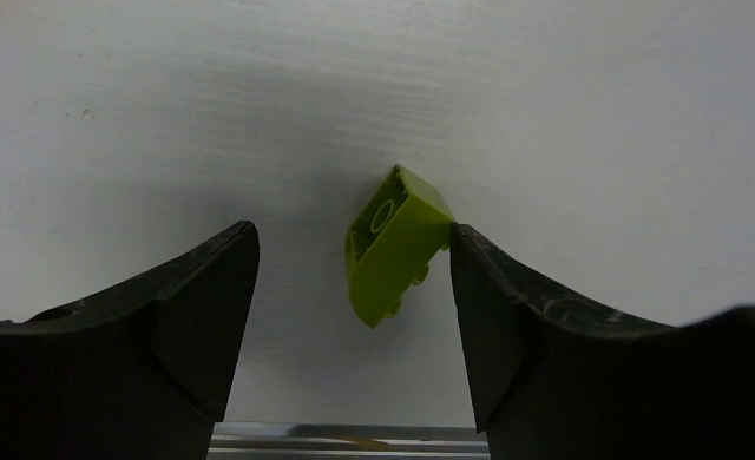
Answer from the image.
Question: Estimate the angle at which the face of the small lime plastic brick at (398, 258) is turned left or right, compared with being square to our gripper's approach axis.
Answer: 7° right

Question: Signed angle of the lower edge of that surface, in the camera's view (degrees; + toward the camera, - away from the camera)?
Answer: -28

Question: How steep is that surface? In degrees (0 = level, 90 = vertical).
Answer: 2°

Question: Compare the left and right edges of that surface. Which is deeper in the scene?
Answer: the right edge

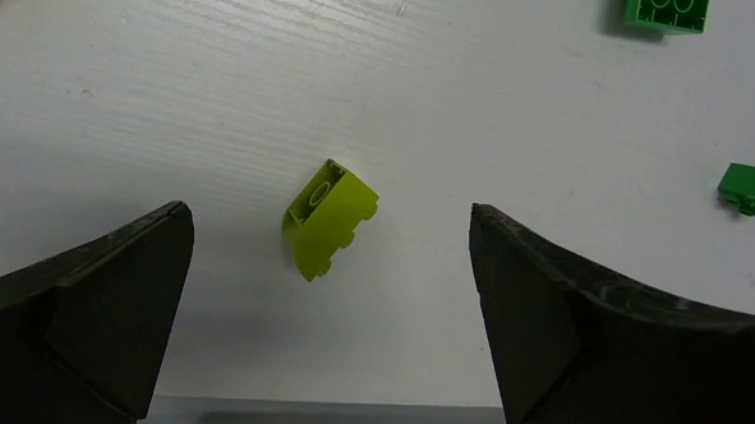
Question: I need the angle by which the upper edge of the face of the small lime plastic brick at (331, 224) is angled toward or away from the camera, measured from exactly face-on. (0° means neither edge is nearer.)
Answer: 17° toward the camera

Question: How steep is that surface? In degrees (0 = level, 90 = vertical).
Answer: 1°

